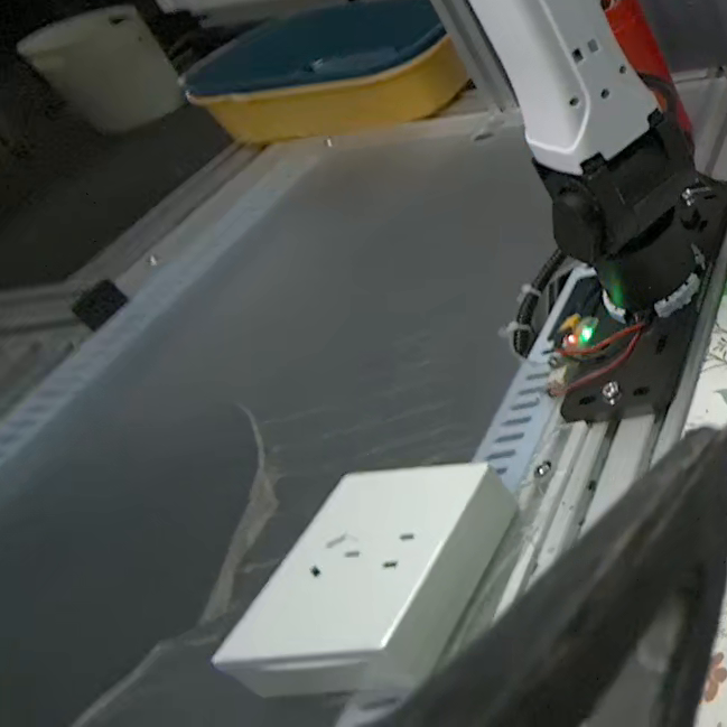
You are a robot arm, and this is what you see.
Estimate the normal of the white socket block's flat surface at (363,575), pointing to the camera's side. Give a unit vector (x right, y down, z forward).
[-0.50, -0.66, -0.56]

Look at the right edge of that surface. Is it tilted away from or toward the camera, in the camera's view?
toward

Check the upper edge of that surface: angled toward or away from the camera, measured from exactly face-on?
away

